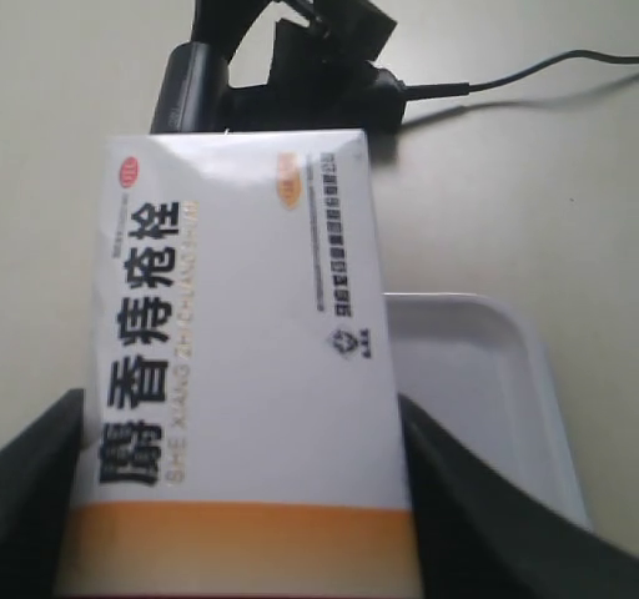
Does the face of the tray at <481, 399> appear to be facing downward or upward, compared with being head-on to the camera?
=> Upward
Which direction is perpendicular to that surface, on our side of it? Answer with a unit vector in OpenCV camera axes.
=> (-0.04, -0.56, -0.83)
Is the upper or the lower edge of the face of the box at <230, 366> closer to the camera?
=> The lower edge
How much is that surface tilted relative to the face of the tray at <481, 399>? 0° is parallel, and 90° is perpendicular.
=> 12°
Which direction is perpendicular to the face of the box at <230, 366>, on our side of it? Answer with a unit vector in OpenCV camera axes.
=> (0.13, -0.44, -0.89)
